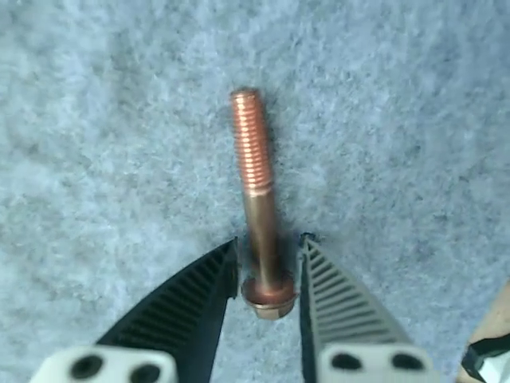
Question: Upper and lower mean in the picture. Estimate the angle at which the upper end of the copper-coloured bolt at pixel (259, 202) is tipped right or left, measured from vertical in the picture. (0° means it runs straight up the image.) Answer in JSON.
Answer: {"direction": "left", "degrees": 6}

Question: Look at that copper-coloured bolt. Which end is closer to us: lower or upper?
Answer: The upper end

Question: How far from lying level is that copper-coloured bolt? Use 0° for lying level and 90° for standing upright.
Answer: 4 degrees

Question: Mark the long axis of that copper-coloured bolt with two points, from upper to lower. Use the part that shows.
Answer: (246, 88) and (272, 319)

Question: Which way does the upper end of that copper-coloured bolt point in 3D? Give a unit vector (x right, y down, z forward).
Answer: (-0.10, -0.91, -0.40)

